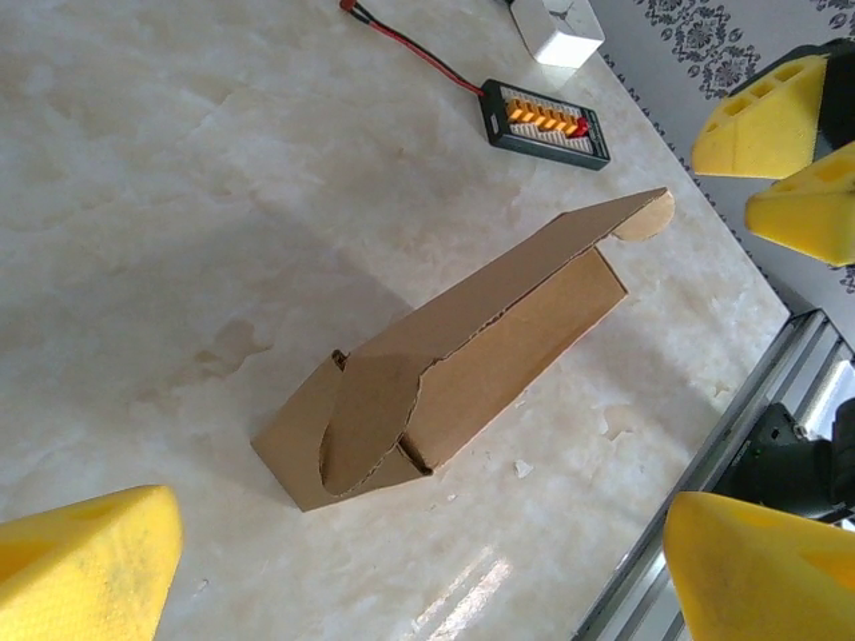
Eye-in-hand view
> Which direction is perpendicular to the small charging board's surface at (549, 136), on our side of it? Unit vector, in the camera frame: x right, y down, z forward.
x=0.46, y=-0.32, z=-0.83
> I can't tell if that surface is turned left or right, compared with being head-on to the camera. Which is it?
Right
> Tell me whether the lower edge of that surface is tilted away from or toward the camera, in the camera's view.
Toward the camera
